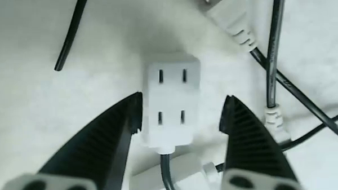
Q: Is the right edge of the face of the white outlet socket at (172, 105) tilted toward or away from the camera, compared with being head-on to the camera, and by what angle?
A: 17° away from the camera
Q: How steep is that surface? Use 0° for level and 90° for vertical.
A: 6°
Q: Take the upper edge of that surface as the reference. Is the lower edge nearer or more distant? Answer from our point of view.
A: More distant
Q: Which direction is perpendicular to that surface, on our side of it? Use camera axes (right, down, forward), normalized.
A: (0.27, 0.32, -0.91)
